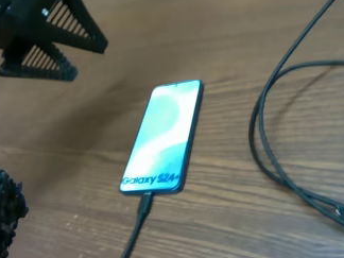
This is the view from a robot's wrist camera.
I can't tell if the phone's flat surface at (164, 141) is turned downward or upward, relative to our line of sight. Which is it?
Upward.
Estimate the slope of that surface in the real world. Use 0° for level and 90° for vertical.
1 deg.
